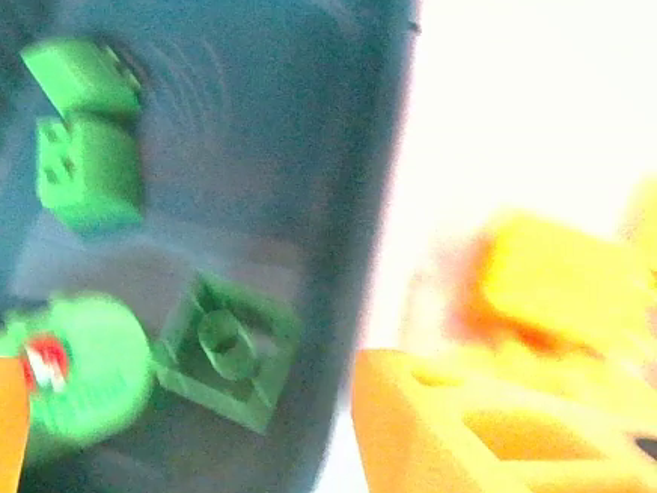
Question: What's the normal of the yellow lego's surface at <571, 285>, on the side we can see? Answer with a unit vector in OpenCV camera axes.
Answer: x=0.13, y=-0.30, z=-0.95

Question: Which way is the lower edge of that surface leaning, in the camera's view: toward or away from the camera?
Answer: toward the camera

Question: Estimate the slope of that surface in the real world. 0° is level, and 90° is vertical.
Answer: 3 degrees

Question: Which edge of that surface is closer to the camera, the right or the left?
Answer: the left edge

